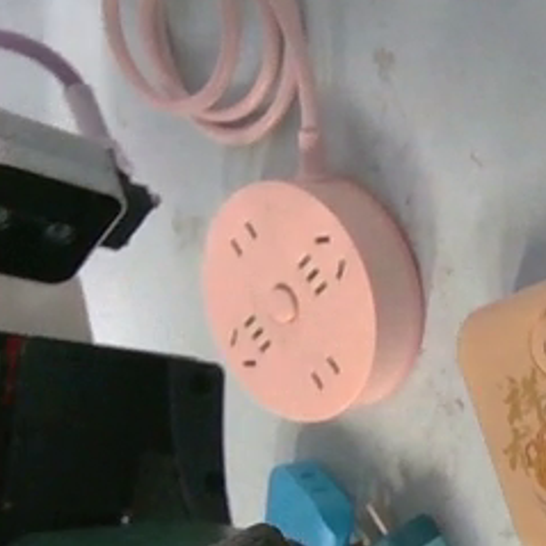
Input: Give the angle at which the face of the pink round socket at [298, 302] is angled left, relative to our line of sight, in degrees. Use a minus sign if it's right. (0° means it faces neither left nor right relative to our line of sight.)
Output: 47
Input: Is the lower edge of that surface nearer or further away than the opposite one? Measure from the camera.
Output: Further away
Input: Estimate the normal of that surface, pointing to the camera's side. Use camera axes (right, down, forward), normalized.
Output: x=-0.74, y=0.16, z=-0.66
